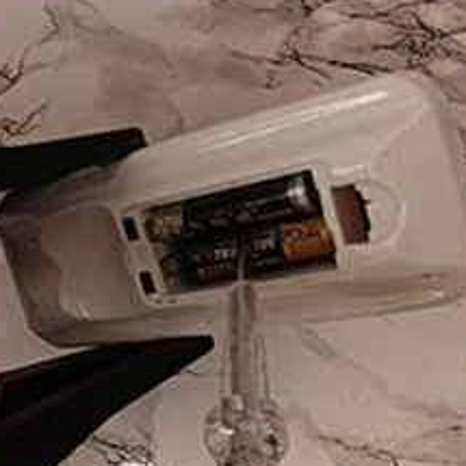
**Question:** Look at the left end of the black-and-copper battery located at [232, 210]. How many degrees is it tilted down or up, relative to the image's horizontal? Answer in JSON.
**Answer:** {"direction": "down", "degrees": 12}

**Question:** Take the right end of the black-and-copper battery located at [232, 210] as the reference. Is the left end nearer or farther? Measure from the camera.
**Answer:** farther

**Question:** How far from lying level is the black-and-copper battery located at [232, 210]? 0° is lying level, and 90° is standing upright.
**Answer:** 11 degrees

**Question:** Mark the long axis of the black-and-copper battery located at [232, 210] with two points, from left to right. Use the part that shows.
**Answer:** [147, 229] and [317, 191]

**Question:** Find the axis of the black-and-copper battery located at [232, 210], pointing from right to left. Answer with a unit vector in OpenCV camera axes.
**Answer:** [-0.82, 0.17, 0.54]

